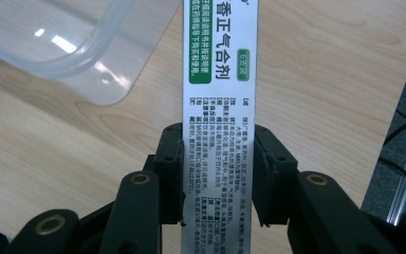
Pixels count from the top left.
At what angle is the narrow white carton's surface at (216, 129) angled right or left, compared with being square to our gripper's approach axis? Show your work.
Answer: Normal (right, down, forward): [0.01, 0.03, -1.00]
Fingers: [-0.04, -0.31, 0.95]
Result: 2 deg left.
